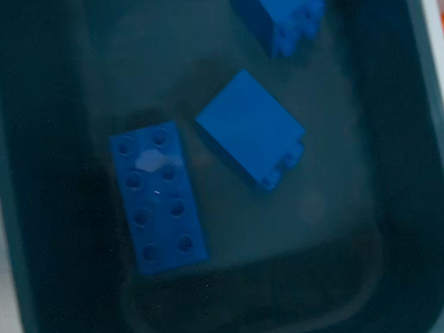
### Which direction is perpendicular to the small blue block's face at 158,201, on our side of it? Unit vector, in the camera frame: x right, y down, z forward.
(-0.06, -0.25, -0.97)

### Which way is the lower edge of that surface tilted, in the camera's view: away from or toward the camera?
Toward the camera

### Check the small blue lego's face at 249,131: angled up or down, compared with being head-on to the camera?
Up

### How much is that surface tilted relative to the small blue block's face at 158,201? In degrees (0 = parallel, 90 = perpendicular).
2°

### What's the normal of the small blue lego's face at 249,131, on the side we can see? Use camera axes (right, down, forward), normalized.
(-0.06, -0.22, -0.97)

